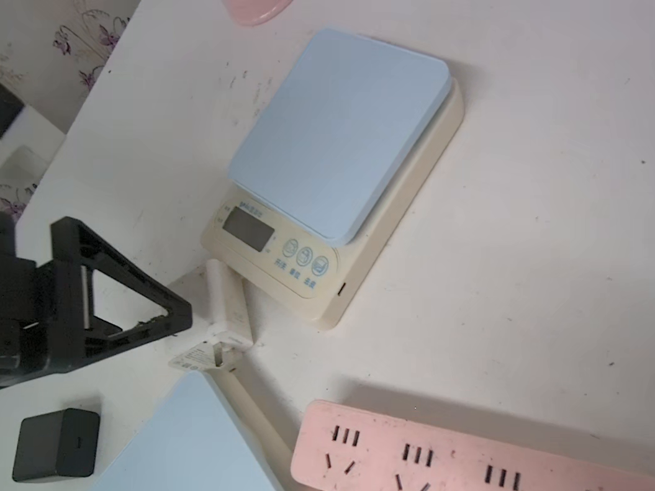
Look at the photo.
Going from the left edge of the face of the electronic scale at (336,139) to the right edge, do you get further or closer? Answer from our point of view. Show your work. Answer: Normal (right, down, forward): [-0.49, -0.45, -0.74]
Result: closer
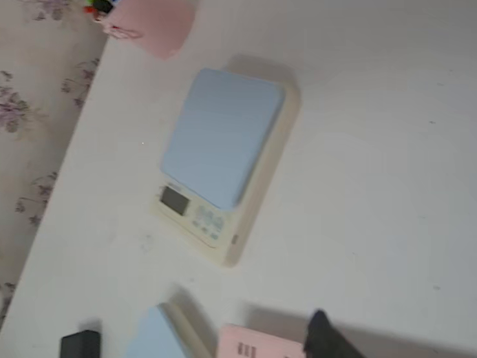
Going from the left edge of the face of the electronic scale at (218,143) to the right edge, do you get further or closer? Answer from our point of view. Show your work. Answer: Normal (right, down, forward): [-0.61, -0.26, -0.75]
Result: closer
